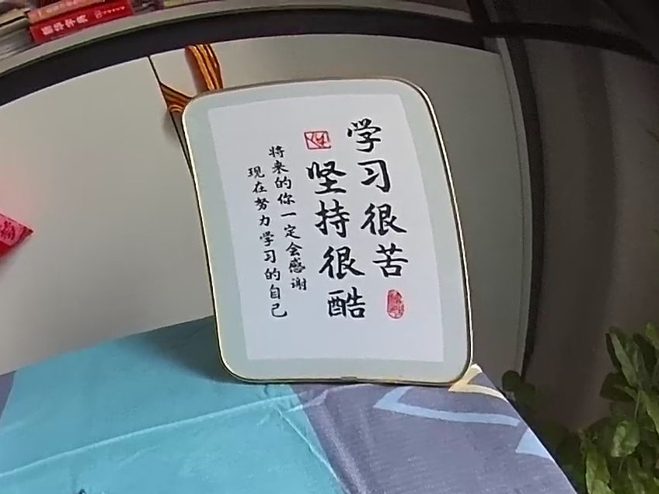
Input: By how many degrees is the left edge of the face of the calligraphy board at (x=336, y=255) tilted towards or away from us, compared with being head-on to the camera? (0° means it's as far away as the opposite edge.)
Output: Away by 1 deg.
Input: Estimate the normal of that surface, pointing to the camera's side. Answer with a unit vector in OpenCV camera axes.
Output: (-0.03, -0.15, -0.99)
